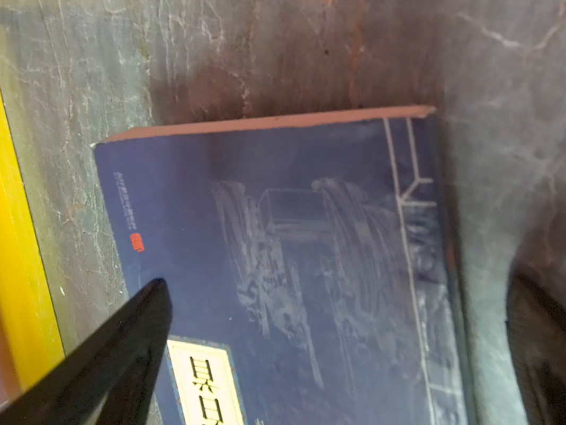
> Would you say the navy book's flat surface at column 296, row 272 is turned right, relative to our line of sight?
no
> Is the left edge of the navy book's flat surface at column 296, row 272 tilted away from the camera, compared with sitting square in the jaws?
yes
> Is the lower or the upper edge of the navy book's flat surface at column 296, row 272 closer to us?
upper
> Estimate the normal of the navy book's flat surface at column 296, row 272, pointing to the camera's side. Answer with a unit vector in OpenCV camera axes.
[-0.52, 0.45, -0.73]
